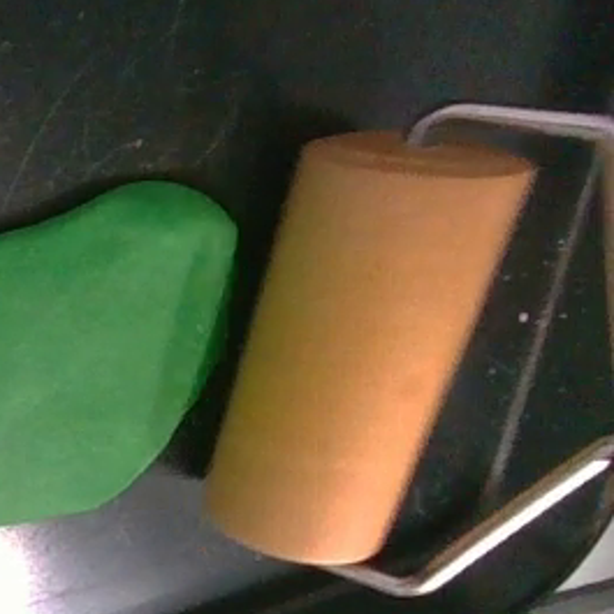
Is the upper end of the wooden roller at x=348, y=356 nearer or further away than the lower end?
nearer
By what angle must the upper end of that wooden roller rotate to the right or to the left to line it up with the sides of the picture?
turn it 18 deg to the left
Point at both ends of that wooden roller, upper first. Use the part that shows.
x=421, y=135 and x=281, y=558
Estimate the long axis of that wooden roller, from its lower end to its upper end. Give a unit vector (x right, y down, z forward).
x=0.20, y=-0.91, z=-0.36
